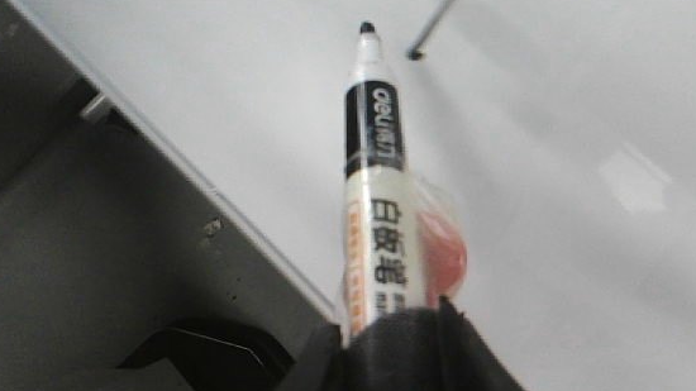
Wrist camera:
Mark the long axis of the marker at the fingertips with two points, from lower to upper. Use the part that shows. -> [387, 333] and [366, 22]
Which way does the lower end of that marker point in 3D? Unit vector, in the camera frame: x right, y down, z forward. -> [0.02, 0.75, -0.66]
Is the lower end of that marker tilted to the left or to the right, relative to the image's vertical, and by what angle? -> 4° right
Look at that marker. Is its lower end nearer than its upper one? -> yep
